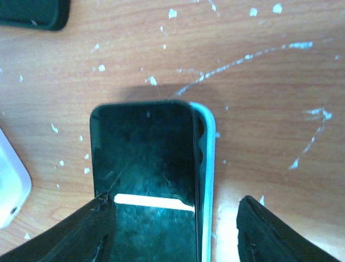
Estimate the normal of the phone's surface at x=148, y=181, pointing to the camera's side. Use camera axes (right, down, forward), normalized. [-0.35, 0.06, -0.93]
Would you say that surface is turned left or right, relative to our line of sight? Left
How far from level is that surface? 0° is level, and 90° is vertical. 5 degrees
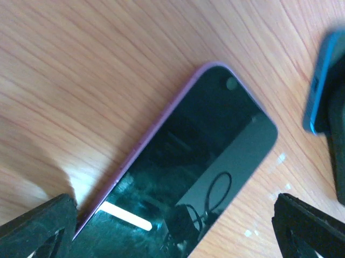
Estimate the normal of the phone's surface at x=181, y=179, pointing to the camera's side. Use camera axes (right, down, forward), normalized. [0.39, 0.28, -0.87]
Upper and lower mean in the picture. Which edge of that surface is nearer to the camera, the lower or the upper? Upper
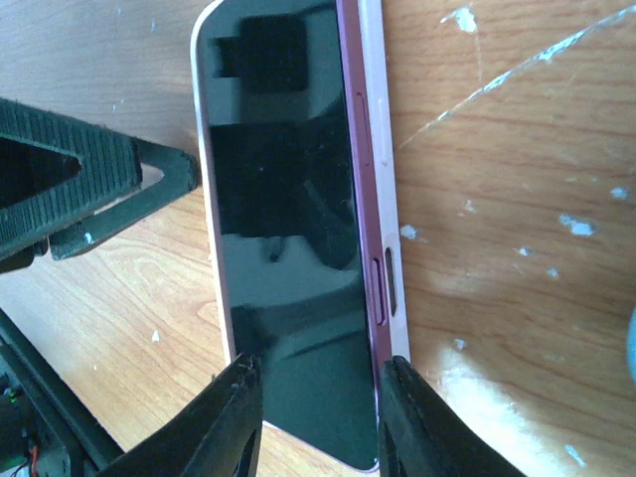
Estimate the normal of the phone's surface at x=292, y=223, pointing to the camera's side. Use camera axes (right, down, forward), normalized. [-0.64, 0.13, -0.76]
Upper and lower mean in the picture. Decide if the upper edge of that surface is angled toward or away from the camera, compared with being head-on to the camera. Toward
